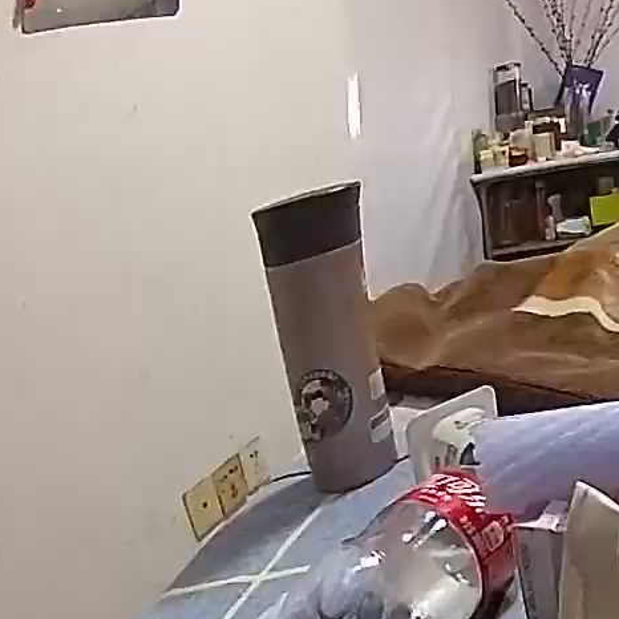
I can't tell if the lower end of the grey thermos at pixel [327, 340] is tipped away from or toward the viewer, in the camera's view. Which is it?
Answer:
away
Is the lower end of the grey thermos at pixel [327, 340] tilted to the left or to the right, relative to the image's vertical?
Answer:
right
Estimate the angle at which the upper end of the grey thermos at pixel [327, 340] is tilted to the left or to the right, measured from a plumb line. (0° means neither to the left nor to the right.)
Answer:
1 degree right
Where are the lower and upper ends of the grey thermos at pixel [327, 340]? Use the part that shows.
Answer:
[360, 488] and [306, 192]
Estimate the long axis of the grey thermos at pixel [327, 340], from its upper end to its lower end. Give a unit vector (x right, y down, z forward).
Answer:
[0.24, 0.96, 0.11]
